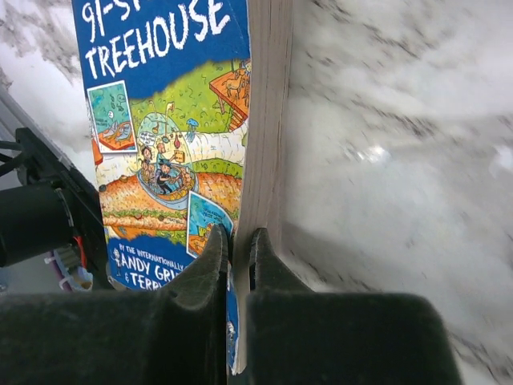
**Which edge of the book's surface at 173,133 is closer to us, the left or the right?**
right

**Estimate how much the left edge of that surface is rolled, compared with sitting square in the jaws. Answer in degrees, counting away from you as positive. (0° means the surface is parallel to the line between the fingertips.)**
35

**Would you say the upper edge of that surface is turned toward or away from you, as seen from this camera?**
toward

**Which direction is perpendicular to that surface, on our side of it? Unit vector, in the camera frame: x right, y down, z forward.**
[-0.58, 0.25, -0.77]

